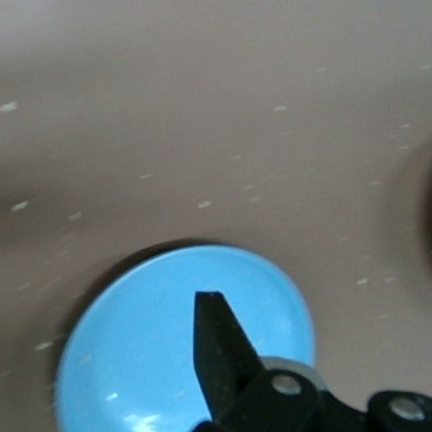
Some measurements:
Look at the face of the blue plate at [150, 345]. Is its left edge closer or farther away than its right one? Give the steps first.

Normal (right, down, forward): (0.44, 0.33, -0.83)
Result: Closer.

